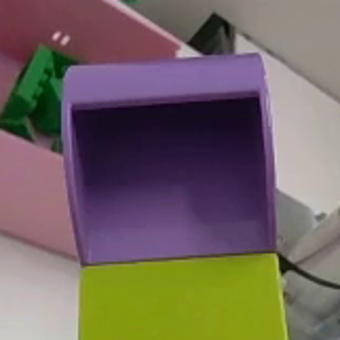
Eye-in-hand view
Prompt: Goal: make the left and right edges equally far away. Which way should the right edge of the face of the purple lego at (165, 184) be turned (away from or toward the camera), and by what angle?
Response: turn it away from the camera by 5 deg

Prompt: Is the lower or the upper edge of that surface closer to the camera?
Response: lower

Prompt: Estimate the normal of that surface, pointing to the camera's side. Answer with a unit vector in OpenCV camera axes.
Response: x=-0.08, y=-0.30, z=-0.95

